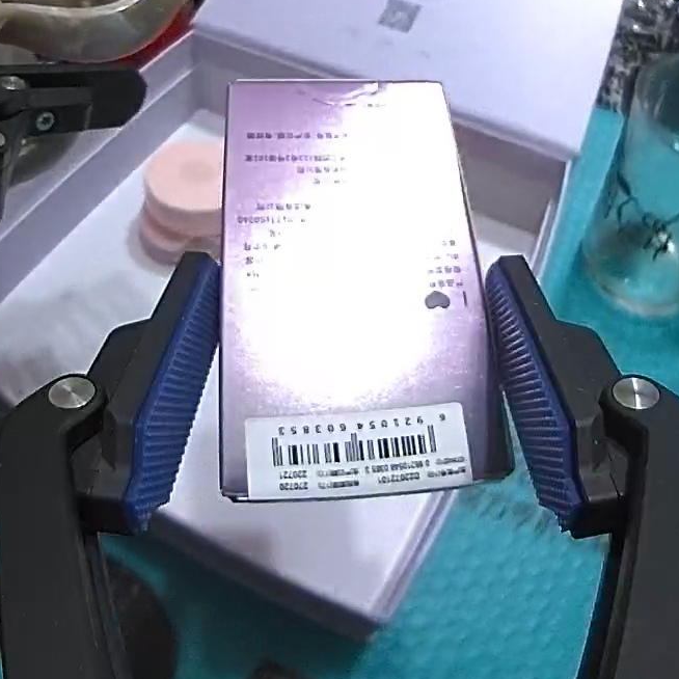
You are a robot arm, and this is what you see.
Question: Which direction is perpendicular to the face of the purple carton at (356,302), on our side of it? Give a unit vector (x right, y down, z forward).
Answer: (0.09, -0.31, -0.95)

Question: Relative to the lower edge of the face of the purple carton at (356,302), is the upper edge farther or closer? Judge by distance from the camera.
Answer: farther

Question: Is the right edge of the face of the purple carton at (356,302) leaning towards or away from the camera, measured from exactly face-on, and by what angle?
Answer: 7° away

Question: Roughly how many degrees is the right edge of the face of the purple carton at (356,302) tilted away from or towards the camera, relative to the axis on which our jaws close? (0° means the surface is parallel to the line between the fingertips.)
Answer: 6° away

